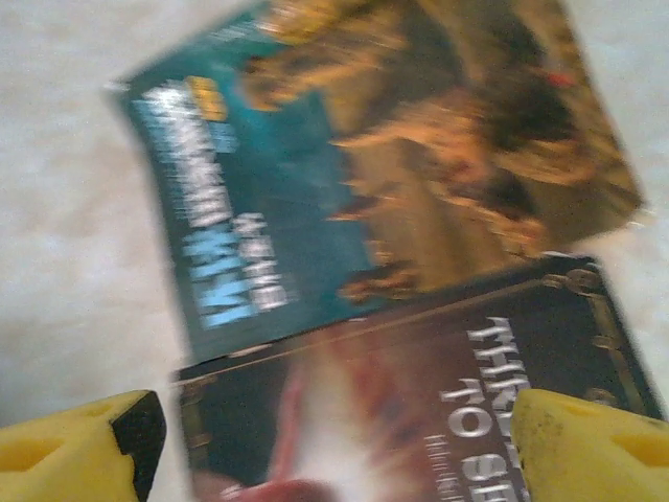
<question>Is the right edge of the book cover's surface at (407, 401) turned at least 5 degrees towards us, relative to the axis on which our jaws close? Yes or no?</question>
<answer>yes</answer>
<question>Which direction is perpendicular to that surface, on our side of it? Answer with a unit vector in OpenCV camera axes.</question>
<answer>x=-0.30, y=-0.17, z=-0.94</answer>
